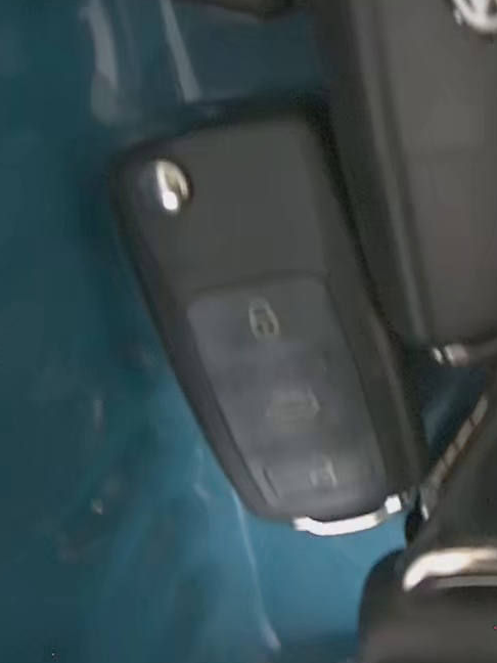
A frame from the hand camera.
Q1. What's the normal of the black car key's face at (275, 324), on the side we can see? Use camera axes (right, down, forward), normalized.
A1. x=-0.24, y=0.44, z=-0.87

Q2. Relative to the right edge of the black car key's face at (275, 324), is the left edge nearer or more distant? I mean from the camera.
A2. More distant.

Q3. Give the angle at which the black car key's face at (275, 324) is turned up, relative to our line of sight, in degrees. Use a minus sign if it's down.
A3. -26

